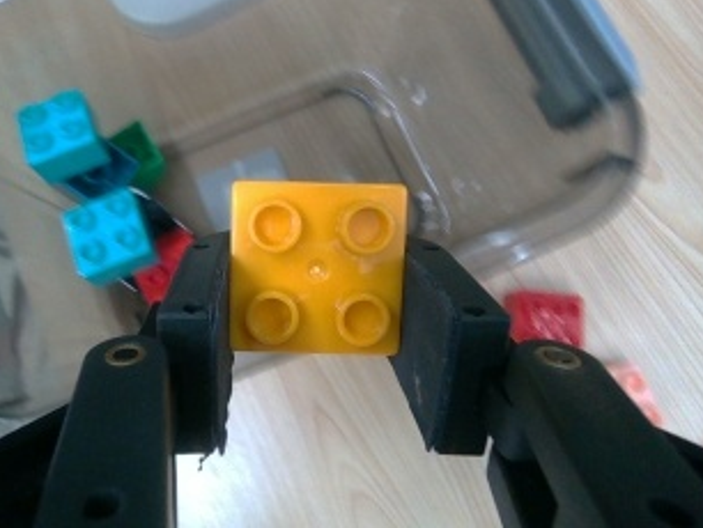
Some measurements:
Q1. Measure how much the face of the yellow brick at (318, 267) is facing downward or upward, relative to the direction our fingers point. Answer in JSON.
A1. {"direction": "up", "degrees": 14}

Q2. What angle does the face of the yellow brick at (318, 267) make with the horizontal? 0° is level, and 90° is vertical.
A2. 16 deg

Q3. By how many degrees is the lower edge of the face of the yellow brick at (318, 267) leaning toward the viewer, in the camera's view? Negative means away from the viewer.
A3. -6

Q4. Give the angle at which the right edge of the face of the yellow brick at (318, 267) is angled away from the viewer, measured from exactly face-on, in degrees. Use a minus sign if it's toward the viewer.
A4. 4

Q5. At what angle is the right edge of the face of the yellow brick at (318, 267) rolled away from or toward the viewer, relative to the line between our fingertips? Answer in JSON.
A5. {"direction": "toward", "degrees": 3}

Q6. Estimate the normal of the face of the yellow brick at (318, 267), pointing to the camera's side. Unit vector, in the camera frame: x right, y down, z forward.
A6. x=0.13, y=0.10, z=-0.99

